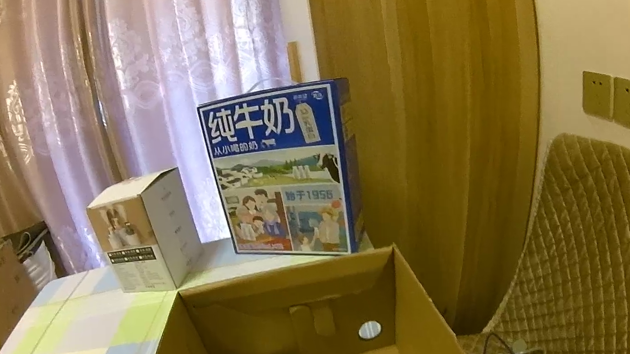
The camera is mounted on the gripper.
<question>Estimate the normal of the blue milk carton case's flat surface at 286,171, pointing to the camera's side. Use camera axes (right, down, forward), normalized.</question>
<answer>[-0.26, 0.33, -0.91]</answer>
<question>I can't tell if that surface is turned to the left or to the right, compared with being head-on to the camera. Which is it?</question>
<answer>left</answer>
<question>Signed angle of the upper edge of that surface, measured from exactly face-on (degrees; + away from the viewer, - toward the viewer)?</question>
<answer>-20</answer>
